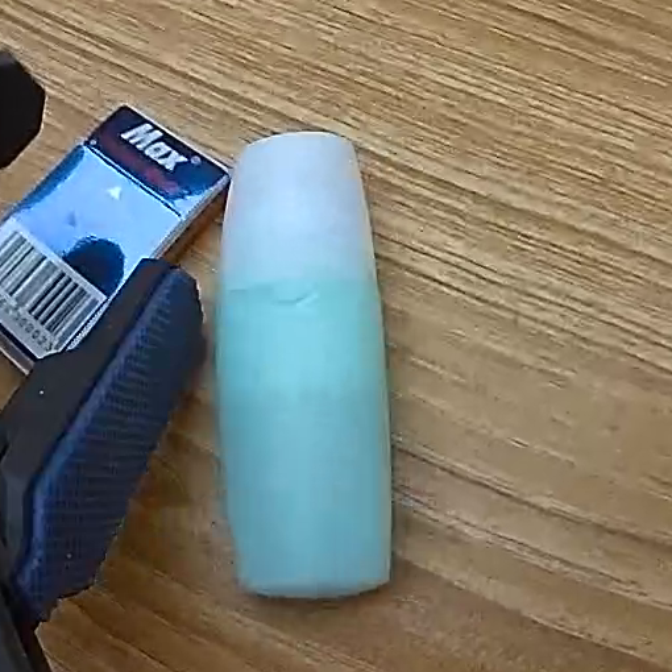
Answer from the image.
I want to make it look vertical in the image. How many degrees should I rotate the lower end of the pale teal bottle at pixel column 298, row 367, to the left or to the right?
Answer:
Turn it left by 3°.
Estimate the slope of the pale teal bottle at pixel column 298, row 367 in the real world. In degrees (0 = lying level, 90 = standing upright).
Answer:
2°.
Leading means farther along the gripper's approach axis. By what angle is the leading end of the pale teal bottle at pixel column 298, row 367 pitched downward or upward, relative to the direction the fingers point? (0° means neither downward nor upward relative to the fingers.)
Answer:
Up by 37°.
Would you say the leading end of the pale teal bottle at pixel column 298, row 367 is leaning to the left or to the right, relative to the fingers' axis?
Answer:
Left.
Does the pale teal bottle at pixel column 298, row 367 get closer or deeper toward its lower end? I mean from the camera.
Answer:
Closer.
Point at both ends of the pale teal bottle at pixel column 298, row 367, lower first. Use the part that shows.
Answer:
column 316, row 598 and column 291, row 133
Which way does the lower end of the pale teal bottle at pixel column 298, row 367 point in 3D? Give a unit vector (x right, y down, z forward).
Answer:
[0.05, 0.94, -0.34]
